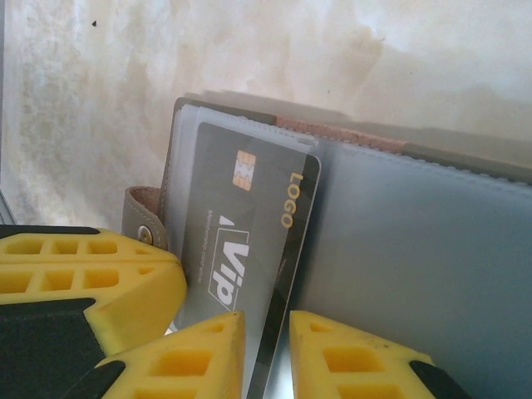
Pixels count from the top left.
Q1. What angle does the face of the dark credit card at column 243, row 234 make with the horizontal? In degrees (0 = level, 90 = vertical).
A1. 1 degree

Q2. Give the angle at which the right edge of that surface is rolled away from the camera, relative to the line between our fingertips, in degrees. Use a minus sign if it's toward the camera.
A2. -43

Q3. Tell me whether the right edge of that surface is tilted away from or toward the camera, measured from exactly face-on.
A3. toward

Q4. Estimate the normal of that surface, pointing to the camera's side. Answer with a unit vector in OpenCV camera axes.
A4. x=-0.68, y=0.03, z=-0.74

